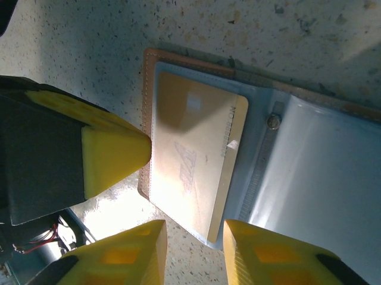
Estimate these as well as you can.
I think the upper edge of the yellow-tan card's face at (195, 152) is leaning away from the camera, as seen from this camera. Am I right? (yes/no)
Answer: no
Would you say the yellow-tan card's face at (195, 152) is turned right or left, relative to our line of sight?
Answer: left
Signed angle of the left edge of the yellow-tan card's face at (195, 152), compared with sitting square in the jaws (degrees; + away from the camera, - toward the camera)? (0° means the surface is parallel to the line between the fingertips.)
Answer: 42
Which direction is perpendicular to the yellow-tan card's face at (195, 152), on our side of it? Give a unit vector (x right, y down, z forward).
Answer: x=-0.67, y=0.25, z=-0.70
